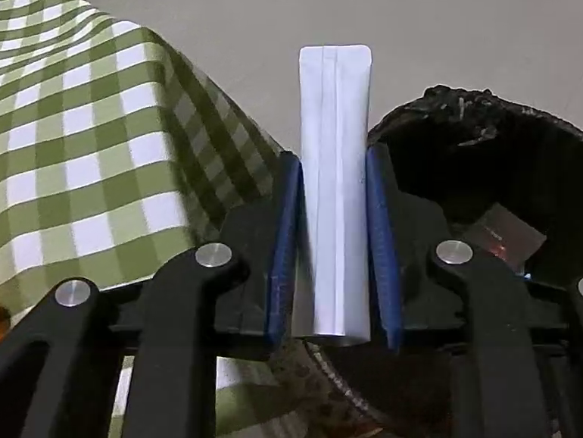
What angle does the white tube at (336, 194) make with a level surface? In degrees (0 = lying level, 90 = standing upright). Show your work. Ends: upper (337, 45); lower (334, 342)
Axis, lower to upper (right, down, forward): (0.06, -0.94, 0.34)
Up: (-0.15, -0.39, -0.91)
Result: 3 degrees
